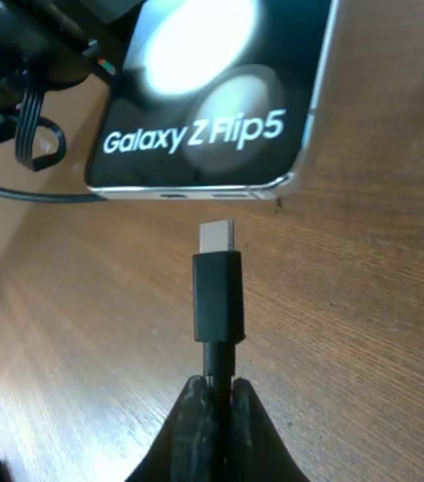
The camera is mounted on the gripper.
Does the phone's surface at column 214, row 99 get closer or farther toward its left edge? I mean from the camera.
farther
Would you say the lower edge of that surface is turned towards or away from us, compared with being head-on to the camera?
towards us
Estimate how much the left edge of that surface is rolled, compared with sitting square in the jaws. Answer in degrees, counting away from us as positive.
32
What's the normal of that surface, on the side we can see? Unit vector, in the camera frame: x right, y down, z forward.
[-0.55, -0.32, -0.77]
